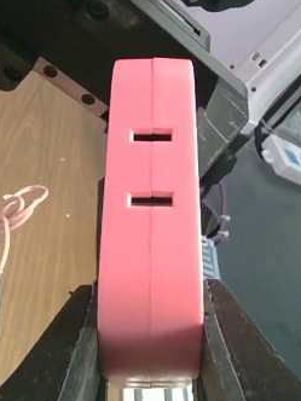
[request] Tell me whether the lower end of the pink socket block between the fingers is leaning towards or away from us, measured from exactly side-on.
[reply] towards us
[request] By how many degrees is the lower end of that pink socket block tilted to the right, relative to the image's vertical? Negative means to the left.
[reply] -2
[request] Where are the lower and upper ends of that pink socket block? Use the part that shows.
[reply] [146, 387] and [155, 59]
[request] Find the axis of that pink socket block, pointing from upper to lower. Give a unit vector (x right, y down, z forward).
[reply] x=-0.03, y=0.93, z=-0.36
